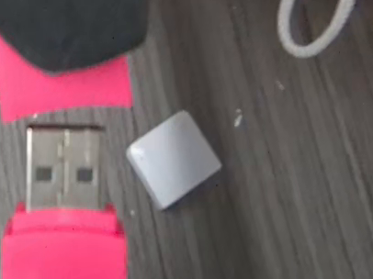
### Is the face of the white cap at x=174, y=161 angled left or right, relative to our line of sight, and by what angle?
right by 11°

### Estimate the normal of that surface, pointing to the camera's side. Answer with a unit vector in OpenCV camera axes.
(0.20, -0.19, -0.96)

